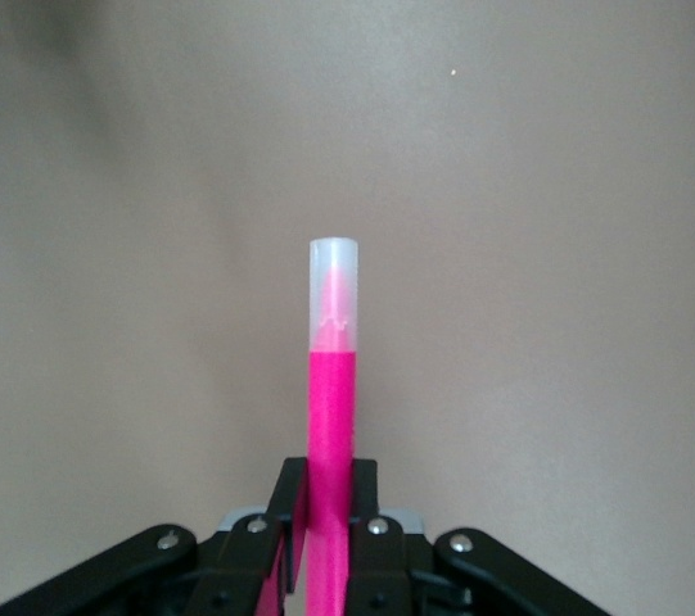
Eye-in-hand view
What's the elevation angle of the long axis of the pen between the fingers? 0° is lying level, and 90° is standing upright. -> 16°
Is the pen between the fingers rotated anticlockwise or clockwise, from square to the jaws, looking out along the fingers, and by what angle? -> clockwise by 2°
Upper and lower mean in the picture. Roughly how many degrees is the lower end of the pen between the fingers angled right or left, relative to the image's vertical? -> left by 1°
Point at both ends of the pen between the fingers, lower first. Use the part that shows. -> 328,615 and 336,238
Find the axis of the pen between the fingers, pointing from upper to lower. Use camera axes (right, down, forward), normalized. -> (-0.02, 0.99, -0.10)
